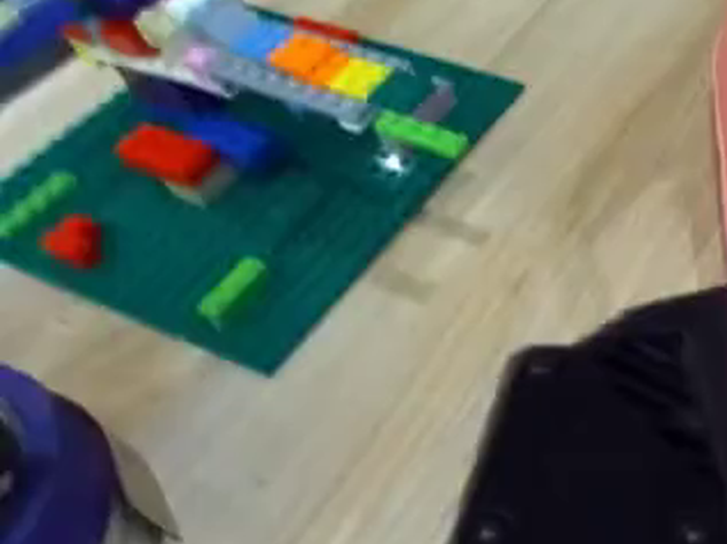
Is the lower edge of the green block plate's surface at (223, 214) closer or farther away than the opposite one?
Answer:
Closer
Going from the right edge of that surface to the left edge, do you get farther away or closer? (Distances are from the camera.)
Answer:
Farther away
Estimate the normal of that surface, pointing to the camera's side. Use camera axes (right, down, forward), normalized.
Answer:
x=-0.31, y=-0.60, z=-0.74
